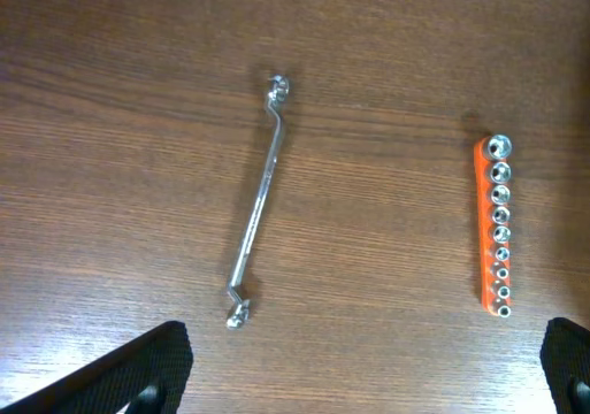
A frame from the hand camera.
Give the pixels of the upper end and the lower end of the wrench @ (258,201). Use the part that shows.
(291,78) and (225,328)
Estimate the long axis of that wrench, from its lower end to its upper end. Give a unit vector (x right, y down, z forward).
[0.25, -0.96, -0.09]
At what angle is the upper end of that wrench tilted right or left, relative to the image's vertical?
15° right
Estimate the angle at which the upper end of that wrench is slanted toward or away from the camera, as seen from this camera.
6° toward the camera
